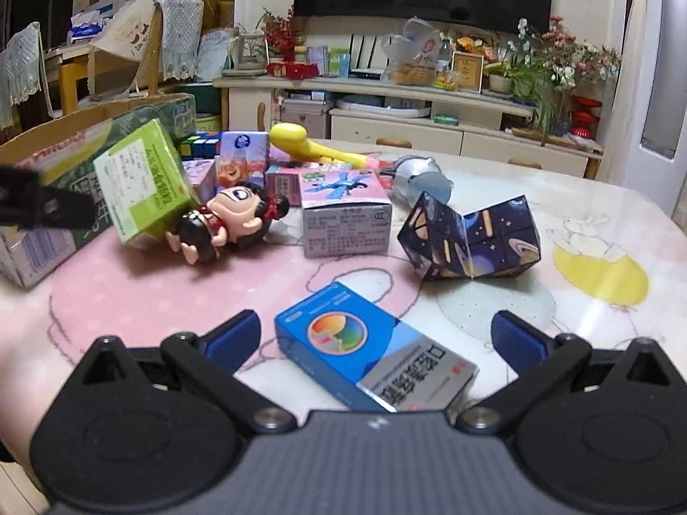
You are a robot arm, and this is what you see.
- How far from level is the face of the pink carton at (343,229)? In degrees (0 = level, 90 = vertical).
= 88 deg
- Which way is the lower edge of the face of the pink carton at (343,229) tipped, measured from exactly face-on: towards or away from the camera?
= away
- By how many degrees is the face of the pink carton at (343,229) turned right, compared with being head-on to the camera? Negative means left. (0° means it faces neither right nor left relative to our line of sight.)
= 10
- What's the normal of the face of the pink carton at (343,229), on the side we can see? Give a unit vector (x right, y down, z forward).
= x=0.15, y=0.60, z=-0.79
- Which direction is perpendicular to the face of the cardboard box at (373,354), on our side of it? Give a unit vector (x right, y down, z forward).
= x=0.01, y=-0.82, z=-0.57
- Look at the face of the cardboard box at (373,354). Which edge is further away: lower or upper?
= upper
